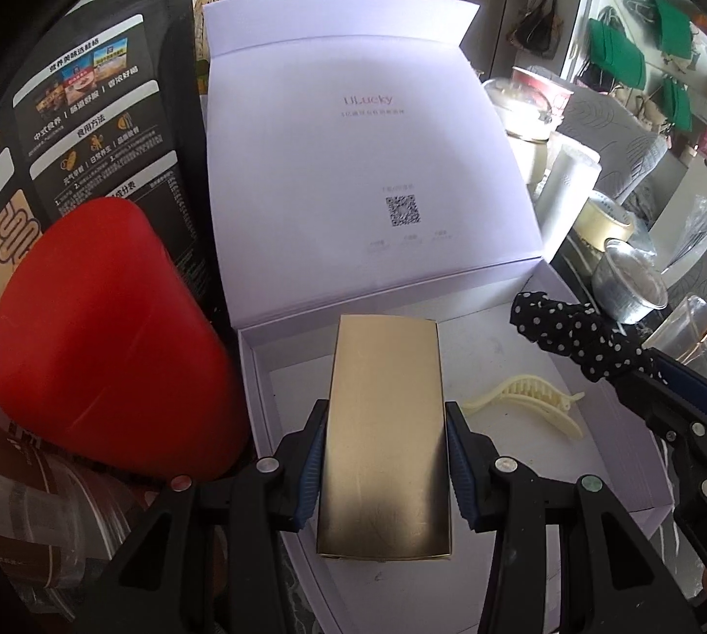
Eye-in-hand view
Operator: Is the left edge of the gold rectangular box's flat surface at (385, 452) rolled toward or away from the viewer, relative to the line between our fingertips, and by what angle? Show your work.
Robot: Normal (right, down, forward): (0.00, -0.59, -0.81)
Line between the fingertips: (1.00, 0.00, -0.09)
Result: Toward the viewer by 4 degrees
